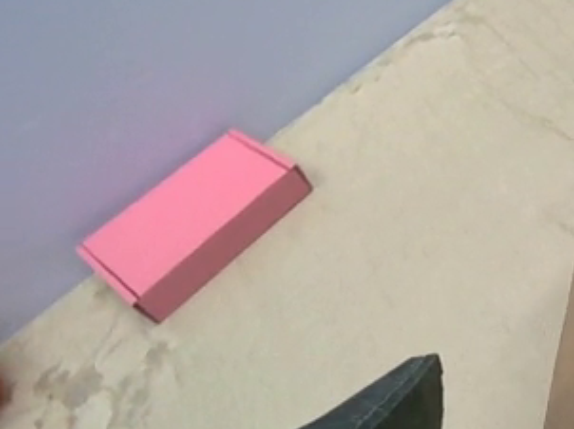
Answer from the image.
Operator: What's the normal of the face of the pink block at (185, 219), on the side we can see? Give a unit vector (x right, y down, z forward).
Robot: (-0.46, -0.63, -0.63)
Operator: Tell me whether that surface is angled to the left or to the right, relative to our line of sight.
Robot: Left
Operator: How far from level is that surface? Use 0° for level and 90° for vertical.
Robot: 1°
